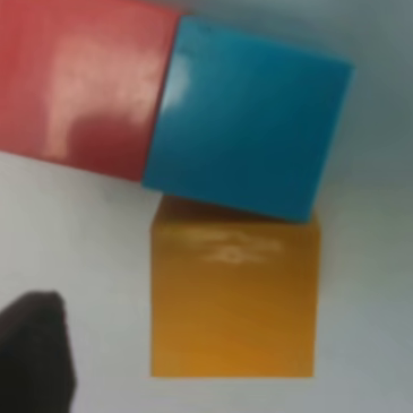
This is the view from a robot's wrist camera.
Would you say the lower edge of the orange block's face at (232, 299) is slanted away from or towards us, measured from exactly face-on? away from us
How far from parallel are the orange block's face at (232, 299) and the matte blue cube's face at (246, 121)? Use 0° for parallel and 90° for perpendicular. 3°
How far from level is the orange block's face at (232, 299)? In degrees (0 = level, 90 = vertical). 1°
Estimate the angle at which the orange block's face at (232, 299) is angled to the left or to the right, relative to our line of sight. to the left by 2°
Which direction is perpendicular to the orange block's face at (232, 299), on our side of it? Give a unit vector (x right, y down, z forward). (-0.06, 0.30, -0.95)
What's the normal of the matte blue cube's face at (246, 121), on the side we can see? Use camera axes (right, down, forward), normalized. (-0.03, 0.26, -0.97)
